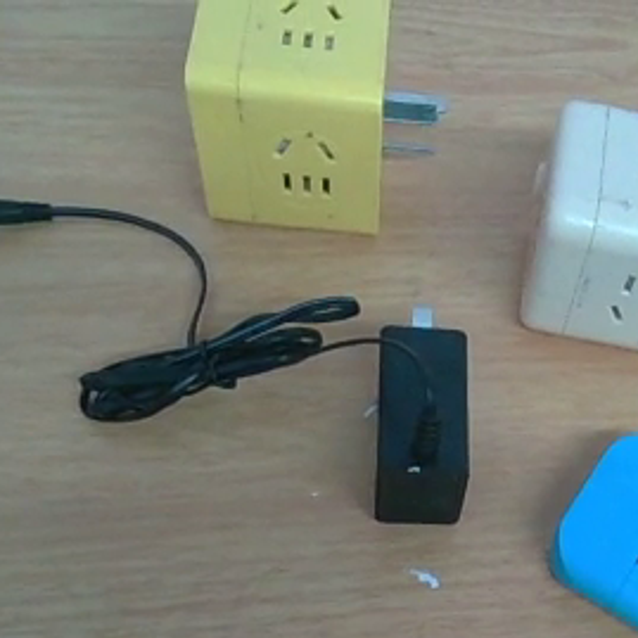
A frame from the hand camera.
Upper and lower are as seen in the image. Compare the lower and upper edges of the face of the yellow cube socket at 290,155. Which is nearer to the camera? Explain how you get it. Normal (right, down, forward): x=-0.11, y=0.79, z=-0.61
Result: upper
